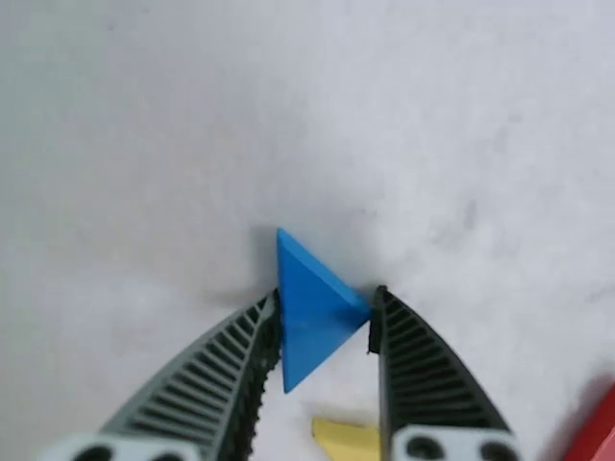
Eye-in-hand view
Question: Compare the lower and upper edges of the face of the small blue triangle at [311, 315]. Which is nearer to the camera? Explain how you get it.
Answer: Normal (right, down, forward): (0.00, 0.31, -0.95)
Result: the upper edge

